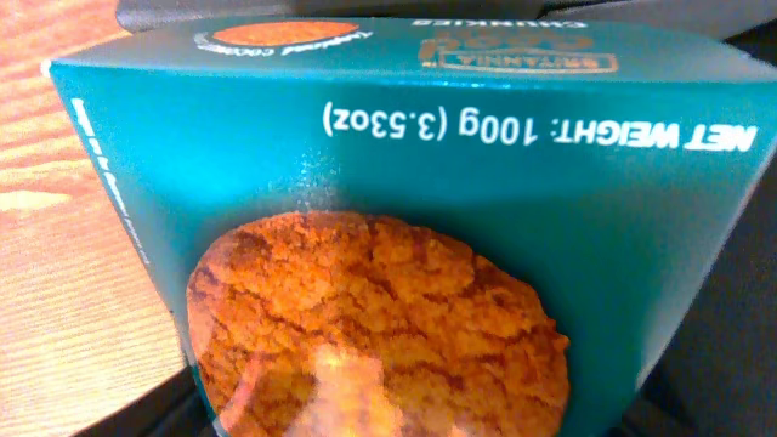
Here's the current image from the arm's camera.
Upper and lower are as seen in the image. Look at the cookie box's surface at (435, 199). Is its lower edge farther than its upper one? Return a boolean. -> true
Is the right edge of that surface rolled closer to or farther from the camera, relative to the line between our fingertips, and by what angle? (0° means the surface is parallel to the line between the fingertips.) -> 6 degrees closer
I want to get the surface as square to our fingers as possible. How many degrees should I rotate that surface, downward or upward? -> turn it 2 degrees up
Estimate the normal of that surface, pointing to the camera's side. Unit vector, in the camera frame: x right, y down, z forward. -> (-0.12, 0.46, -0.88)
